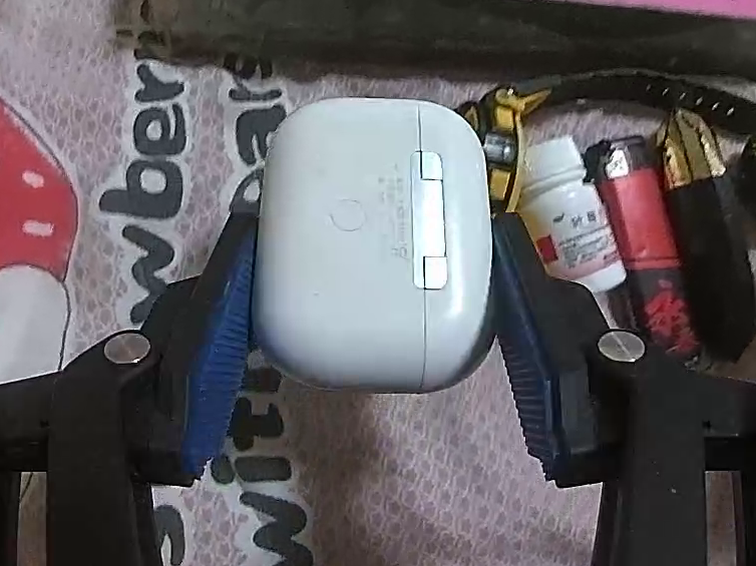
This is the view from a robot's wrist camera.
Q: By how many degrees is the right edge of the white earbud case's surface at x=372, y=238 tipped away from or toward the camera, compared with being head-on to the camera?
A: 1 degree toward
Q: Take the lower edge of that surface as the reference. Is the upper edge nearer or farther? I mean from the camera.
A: Farther
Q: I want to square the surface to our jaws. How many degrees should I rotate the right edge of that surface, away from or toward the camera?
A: Turn it 1 degree away from the camera
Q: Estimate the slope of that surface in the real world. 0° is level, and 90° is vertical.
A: 11 degrees
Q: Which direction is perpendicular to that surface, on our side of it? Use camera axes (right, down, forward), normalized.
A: (-0.01, -0.22, -0.97)
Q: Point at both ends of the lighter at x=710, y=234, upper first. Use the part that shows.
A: x=681, y=109 and x=731, y=359
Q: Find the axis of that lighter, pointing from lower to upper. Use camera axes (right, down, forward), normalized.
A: (-0.12, -0.99, 0.05)
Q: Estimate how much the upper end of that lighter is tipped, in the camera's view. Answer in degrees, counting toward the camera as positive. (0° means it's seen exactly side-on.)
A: -2
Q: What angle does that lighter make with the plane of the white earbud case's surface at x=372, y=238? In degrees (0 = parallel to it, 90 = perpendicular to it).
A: 10 degrees
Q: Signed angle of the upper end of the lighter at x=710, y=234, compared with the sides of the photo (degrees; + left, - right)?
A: 11
